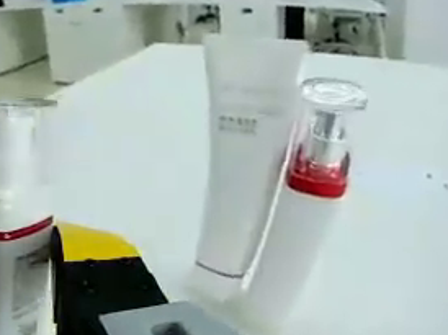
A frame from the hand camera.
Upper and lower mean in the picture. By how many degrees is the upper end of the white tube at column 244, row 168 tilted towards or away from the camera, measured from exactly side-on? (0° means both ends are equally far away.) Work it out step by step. Ends: upper column 252, row 35; lower column 212, row 298
Axis, lower to upper (right, down, forward): [0.09, -0.89, -0.45]
Result: Towards the camera by 31°
